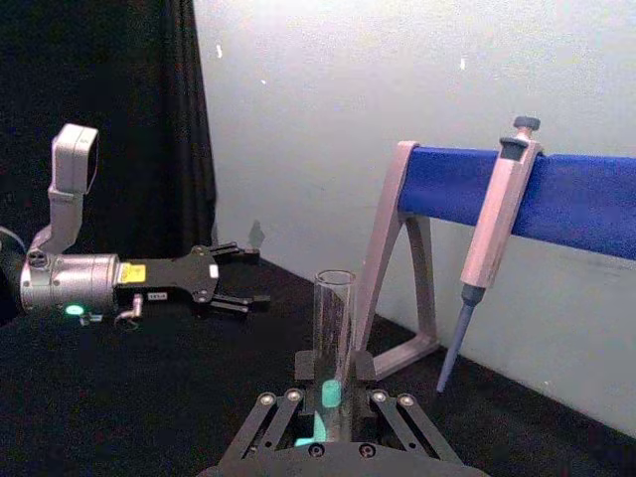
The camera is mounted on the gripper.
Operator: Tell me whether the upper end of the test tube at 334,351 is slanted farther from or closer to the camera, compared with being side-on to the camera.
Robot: Closer.
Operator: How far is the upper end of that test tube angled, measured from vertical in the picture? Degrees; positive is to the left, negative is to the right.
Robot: -1
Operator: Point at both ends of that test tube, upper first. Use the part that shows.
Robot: 335,270 and 333,441
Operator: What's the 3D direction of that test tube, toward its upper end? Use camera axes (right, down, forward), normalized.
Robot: (0.00, -0.99, -0.14)
